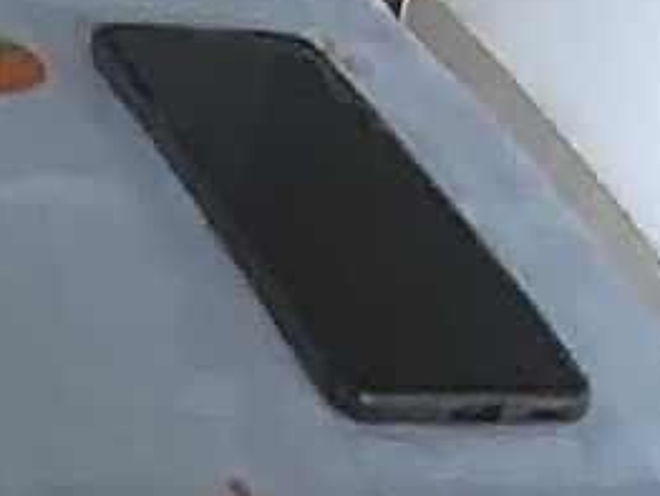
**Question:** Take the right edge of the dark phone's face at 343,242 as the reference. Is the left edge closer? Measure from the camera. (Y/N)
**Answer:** Y

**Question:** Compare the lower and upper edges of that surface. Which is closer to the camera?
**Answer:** Lower

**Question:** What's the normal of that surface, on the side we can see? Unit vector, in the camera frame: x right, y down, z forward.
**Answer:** (0.29, -0.82, -0.50)

